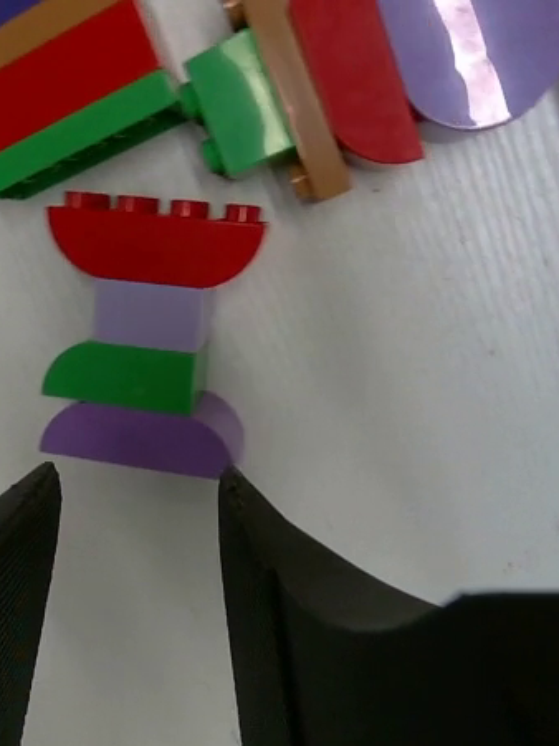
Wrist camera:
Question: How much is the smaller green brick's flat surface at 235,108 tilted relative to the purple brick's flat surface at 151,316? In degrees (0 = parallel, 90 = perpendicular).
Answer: 2 degrees.

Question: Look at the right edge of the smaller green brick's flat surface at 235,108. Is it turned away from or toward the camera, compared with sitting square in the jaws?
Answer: Toward.

